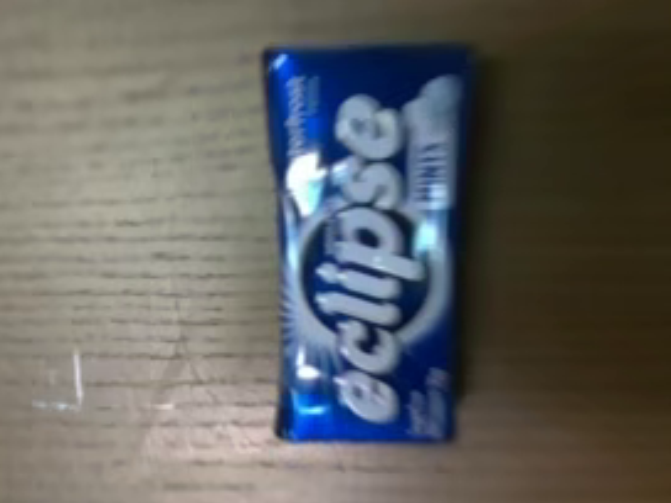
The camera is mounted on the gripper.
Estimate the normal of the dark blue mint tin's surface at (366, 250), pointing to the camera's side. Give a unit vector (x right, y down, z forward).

x=-0.05, y=0.11, z=-0.99

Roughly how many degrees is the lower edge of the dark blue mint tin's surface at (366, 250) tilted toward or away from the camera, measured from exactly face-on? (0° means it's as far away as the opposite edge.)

6 degrees away from the camera

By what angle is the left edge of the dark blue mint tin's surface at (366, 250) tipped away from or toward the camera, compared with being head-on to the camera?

1 degree away from the camera

